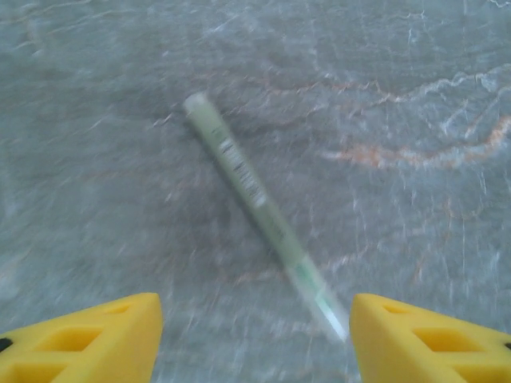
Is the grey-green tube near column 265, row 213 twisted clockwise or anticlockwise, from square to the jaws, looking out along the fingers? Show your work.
Ends: upper column 190, row 95; lower column 346, row 339
Axis, lower to upper (right, down, forward): x=-0.54, y=-0.84, z=-0.04
Fingers: x=0.00, y=-0.43, z=0.90
Result: anticlockwise
